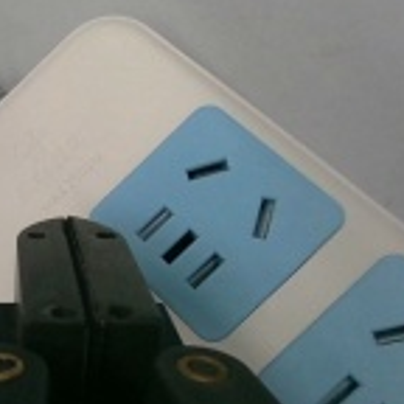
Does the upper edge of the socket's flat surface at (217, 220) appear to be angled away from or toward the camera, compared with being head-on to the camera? away
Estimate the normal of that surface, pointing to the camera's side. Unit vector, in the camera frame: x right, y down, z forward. x=-0.01, y=-0.28, z=-0.96
